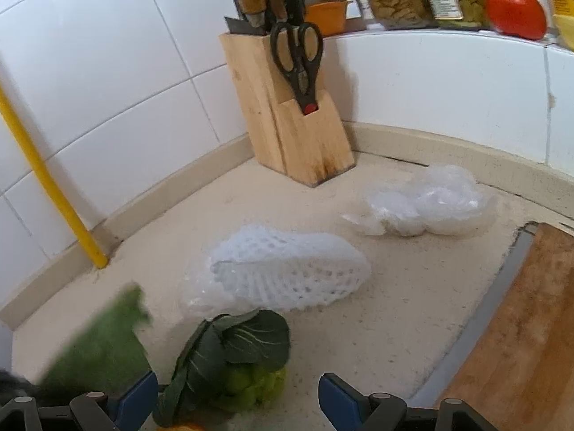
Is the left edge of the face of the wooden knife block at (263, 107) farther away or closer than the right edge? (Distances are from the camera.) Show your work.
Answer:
Normal (right, down, forward): (-0.81, 0.49, -0.32)
Result: Farther away.
